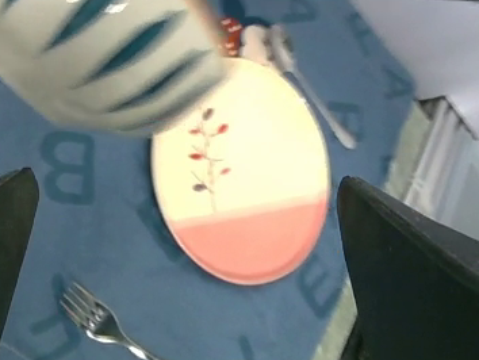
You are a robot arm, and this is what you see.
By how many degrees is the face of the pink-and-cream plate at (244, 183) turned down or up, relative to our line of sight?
Up by 8°
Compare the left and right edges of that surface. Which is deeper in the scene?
Right
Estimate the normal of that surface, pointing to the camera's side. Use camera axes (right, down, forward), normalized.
x=0.62, y=-0.11, z=-0.78
